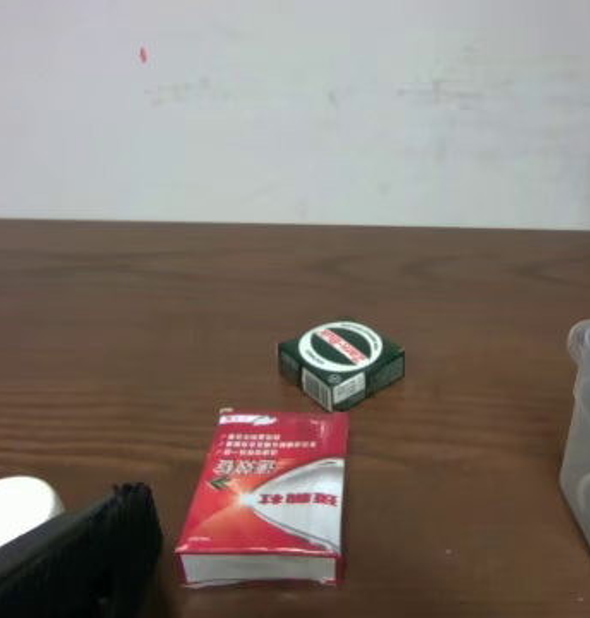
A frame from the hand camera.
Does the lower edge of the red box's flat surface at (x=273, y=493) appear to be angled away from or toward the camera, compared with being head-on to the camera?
Toward the camera
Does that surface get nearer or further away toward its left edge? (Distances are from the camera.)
Further away
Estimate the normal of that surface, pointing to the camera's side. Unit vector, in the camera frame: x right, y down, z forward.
[-0.07, -0.83, -0.56]
